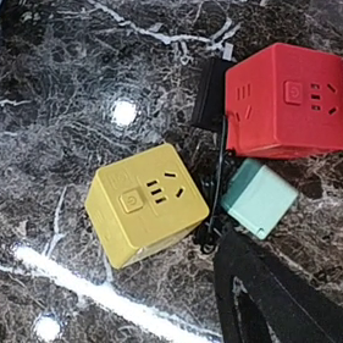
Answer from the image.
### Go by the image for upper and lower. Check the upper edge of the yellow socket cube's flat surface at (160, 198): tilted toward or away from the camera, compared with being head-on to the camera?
Away.

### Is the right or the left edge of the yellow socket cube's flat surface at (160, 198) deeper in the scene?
Right.

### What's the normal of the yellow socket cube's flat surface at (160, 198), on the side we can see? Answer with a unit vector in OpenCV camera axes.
[0.30, -0.44, -0.85]

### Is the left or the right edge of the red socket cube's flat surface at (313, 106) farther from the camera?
Right.

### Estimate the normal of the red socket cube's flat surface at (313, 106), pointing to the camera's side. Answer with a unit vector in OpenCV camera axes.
[0.40, -0.03, -0.92]

